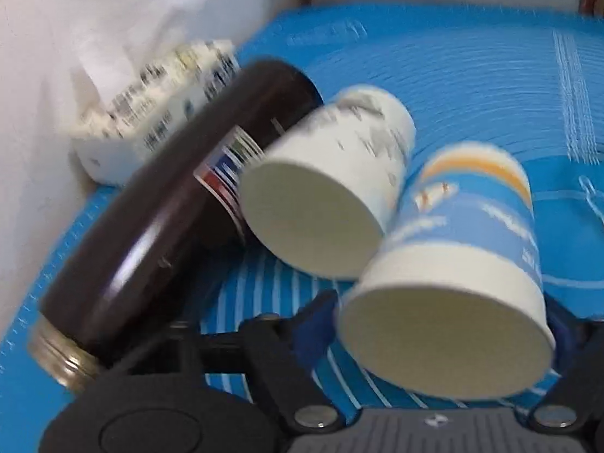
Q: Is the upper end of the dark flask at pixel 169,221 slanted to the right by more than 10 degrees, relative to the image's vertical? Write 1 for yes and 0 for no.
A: 1
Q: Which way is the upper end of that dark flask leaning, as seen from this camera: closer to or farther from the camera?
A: Farther from the camera.
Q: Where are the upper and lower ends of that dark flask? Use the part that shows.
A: 289,60 and 81,399
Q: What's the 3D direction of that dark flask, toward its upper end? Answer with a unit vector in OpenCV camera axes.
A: x=0.39, y=-0.79, z=0.47
